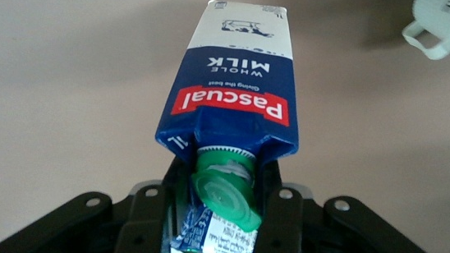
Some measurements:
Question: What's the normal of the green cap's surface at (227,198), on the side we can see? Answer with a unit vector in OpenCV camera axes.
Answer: [-0.41, 0.48, -0.78]

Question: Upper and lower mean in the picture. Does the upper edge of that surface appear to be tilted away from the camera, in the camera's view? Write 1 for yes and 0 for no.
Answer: 0

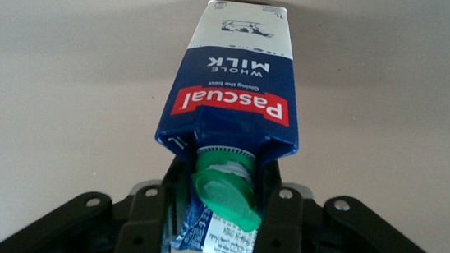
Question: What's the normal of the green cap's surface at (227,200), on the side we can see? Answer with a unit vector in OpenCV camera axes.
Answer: [-0.37, 0.56, -0.74]

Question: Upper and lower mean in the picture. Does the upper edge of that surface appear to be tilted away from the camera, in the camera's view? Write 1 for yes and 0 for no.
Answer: 0

